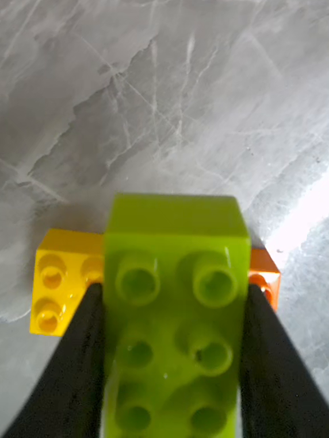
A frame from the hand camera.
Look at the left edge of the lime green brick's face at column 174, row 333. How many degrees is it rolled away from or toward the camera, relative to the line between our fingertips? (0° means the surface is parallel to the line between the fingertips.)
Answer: away by 1°
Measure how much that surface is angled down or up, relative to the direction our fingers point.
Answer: up by 24°
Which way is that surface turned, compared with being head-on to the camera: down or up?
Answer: down
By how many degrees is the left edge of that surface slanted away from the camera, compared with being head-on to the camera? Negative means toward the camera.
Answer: 1
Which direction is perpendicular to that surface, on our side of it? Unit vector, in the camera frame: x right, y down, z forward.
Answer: x=-0.04, y=0.35, z=-0.94
